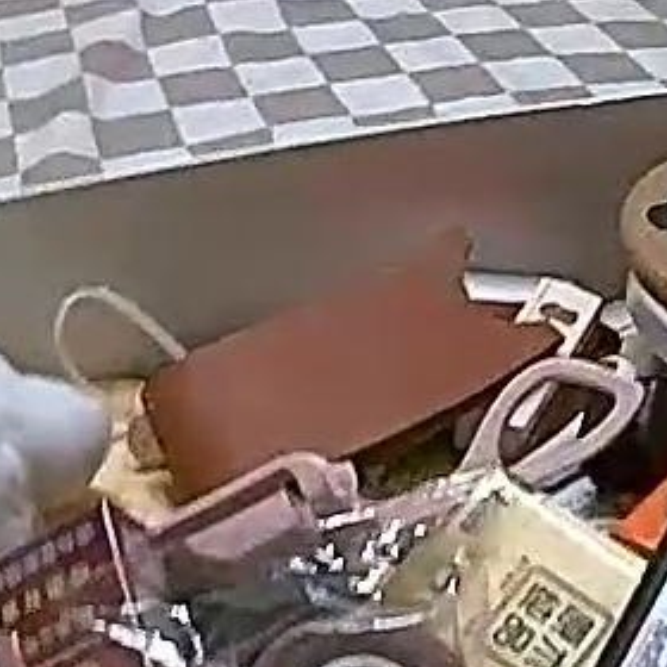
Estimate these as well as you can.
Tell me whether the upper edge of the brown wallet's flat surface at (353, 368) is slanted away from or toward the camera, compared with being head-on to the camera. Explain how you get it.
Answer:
Normal (right, down, forward): [0.07, -0.53, -0.85]
Result: away from the camera
